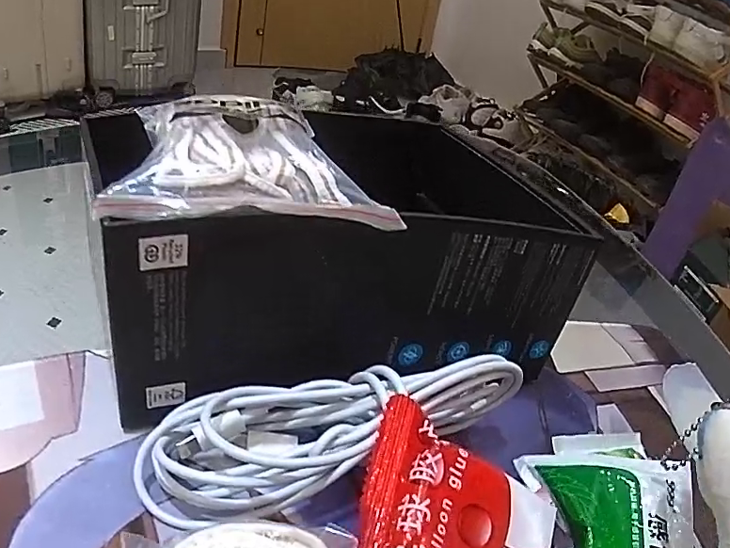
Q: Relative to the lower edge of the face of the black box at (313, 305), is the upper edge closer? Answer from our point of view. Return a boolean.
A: true
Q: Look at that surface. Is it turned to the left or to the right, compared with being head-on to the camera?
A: right
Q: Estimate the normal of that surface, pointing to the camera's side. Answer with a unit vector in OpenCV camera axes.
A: (0.42, 0.51, -0.75)
